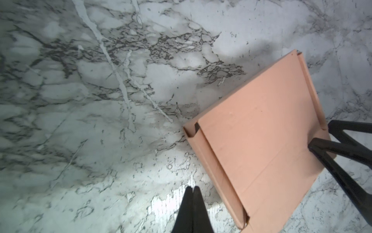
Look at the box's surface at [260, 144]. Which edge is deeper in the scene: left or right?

right

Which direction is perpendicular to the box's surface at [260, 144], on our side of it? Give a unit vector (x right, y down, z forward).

x=0.31, y=-0.02, z=-0.95

